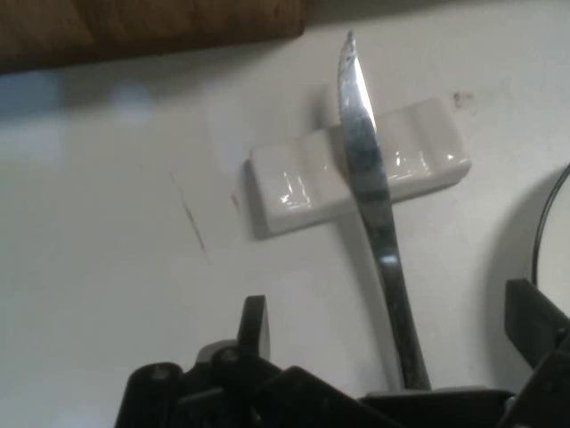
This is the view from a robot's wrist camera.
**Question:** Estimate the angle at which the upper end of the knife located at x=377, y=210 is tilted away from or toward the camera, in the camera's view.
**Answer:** 3 degrees away

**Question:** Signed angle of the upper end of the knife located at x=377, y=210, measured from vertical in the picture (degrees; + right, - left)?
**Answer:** -13

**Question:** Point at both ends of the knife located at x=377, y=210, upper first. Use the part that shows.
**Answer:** x=338, y=35 and x=417, y=390

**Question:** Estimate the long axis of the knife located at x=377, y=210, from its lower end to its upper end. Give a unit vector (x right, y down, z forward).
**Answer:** [-0.20, -0.98, 0.08]

